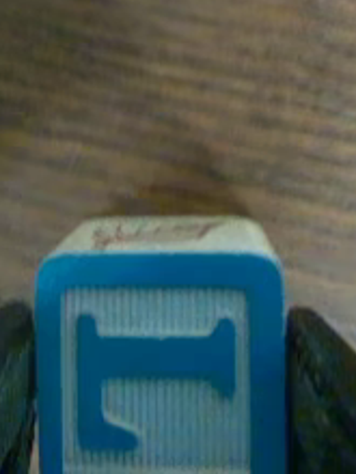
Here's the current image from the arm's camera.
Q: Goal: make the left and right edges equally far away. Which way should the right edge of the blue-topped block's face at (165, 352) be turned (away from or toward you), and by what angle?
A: Turn it 1° away from me.
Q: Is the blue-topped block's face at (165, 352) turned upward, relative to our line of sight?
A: No.
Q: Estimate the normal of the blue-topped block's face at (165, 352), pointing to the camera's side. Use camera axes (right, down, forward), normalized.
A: [0.00, 0.14, -0.99]
